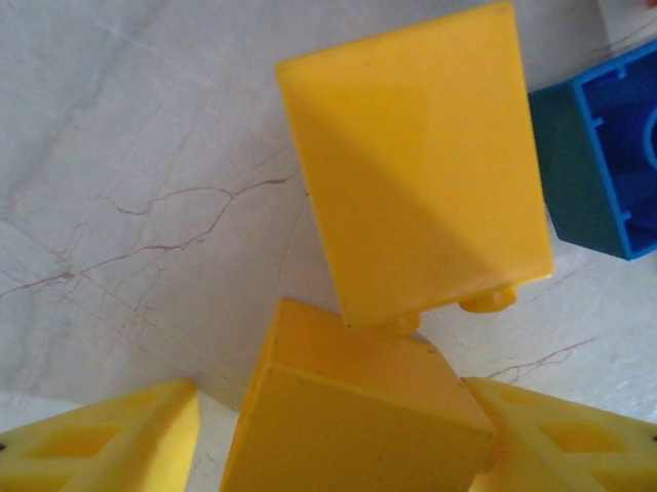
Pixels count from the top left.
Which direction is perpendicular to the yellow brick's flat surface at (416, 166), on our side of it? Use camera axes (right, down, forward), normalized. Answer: (0.02, 0.20, -0.98)
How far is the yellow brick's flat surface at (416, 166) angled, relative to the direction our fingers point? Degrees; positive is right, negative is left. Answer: 0
